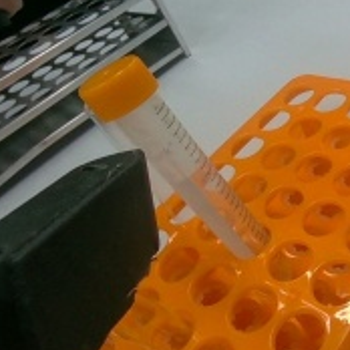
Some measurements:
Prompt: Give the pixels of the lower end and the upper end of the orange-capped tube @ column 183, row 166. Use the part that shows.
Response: column 257, row 252 and column 101, row 70

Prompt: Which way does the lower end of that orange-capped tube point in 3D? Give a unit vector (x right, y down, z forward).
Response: x=0.58, y=0.69, z=0.44

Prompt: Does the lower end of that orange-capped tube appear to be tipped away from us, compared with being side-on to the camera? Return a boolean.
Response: True

